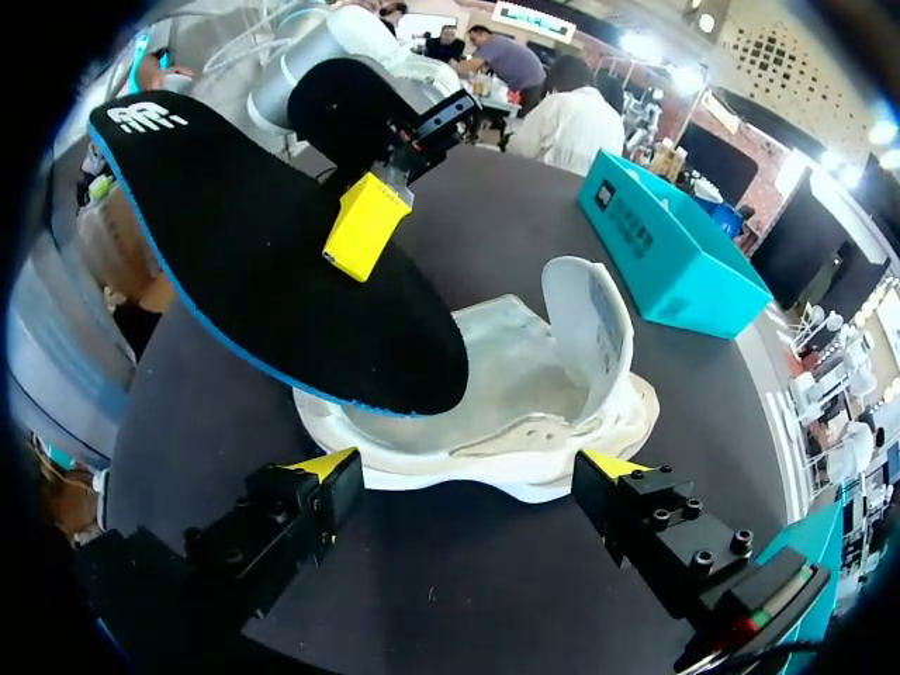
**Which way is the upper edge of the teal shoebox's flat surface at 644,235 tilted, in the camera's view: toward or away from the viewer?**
away

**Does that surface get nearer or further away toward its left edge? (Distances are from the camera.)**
further away

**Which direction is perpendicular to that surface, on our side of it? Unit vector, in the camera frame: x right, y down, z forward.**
x=-0.98, y=-0.11, z=-0.15

